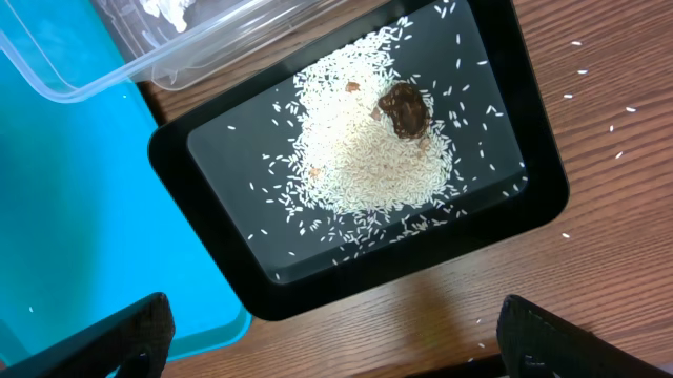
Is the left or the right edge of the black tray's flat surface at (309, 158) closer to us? right
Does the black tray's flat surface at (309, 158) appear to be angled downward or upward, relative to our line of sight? down
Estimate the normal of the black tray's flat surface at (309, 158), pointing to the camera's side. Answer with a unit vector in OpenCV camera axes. x=-0.07, y=0.33, z=-0.94
